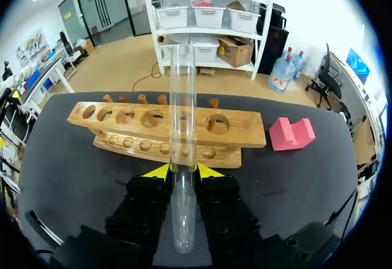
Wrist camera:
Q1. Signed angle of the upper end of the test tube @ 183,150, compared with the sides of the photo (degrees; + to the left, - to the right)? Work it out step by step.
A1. Ends: upper 185,44; lower 183,252
Result: 0

